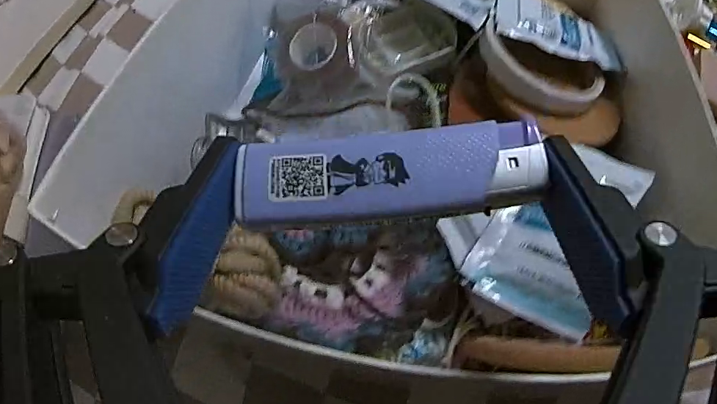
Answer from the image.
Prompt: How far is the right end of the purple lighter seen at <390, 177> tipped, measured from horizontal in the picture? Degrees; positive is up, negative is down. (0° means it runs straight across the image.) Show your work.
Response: Ends: right <545, 154>; left <233, 186>
Result: 6

